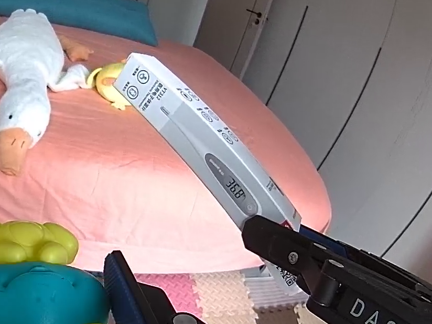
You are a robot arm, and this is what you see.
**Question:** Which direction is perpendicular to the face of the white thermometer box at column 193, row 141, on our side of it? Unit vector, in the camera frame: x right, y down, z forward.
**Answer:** (-0.37, 0.24, -0.90)

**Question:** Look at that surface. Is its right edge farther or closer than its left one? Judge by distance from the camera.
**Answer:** closer

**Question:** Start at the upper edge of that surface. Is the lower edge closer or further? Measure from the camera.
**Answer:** further

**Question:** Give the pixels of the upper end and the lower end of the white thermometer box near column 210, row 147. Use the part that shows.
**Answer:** column 122, row 65 and column 288, row 239

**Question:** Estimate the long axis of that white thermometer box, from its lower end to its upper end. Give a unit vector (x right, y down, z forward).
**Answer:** (-0.70, -0.71, 0.08)

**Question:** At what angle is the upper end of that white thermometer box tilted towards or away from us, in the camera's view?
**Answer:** away from us by 8 degrees

